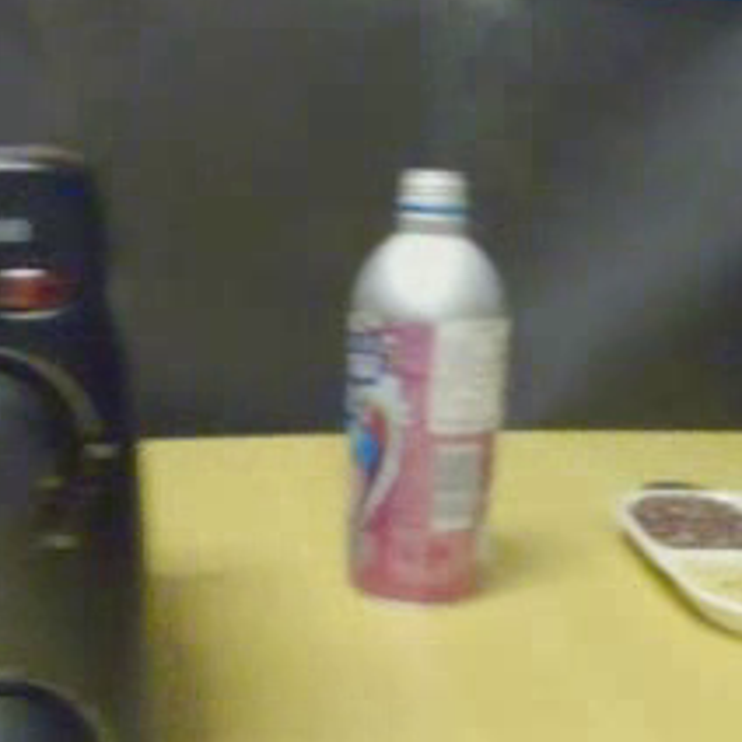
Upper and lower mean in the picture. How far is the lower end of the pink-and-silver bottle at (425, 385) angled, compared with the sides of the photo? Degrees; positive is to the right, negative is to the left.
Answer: -3
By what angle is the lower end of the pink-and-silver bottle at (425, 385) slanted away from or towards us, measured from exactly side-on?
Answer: away by 5 degrees
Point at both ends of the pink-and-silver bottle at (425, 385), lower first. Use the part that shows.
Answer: (413, 602) and (432, 169)
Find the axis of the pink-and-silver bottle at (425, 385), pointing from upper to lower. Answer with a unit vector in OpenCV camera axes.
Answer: x=-0.03, y=1.00, z=0.08
